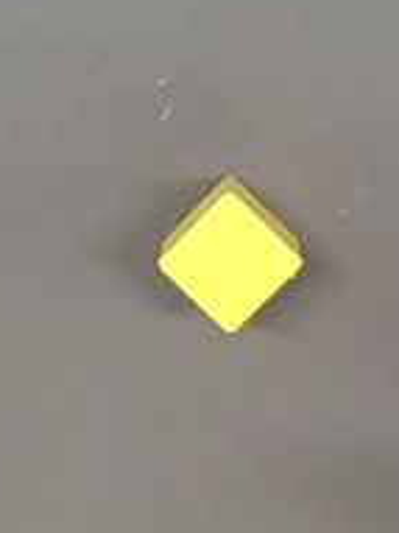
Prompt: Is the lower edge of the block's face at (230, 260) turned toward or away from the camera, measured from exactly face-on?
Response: away from the camera

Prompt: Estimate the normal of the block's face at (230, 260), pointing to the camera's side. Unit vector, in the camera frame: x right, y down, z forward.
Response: (-0.06, 0.24, -0.97)

